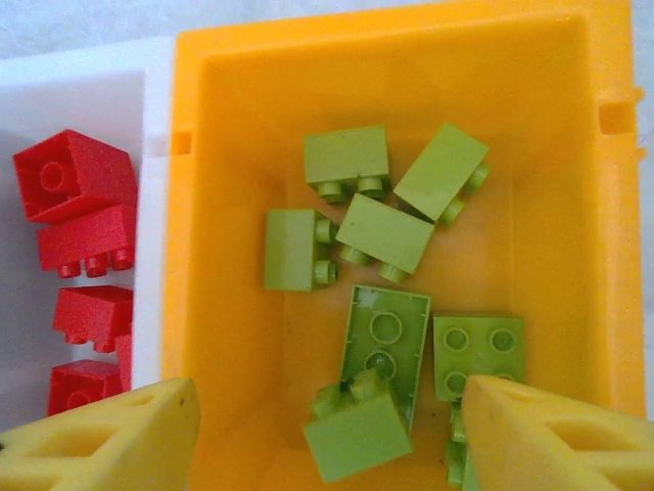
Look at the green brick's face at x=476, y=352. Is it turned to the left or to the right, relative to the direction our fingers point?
Left
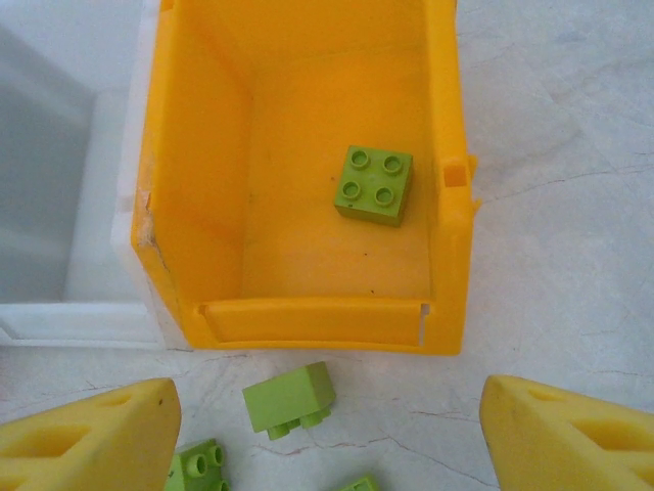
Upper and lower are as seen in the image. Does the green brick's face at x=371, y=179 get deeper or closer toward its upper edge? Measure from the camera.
Deeper
